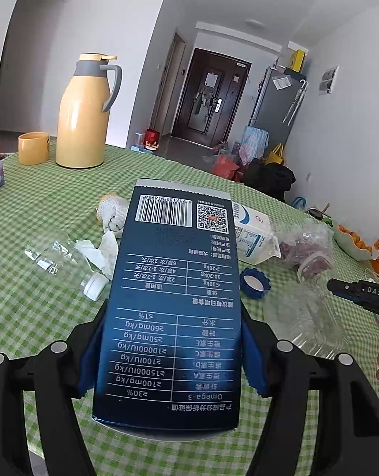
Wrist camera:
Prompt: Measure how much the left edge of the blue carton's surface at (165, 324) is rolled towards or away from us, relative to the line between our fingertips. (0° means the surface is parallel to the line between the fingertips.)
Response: towards us by 6°

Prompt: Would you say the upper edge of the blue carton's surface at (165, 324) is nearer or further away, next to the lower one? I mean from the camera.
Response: further away

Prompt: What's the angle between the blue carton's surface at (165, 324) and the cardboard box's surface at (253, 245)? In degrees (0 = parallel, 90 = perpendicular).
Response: 69°

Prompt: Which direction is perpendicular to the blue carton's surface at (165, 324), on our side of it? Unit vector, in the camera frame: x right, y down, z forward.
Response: (0.18, -0.55, -0.81)

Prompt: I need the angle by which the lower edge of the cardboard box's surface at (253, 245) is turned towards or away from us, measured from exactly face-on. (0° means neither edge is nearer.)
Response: away from us by 34°

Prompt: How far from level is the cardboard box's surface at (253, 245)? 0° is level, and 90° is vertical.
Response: 89°

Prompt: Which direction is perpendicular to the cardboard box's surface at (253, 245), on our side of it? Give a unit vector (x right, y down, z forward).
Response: (-0.15, 0.53, -0.84)

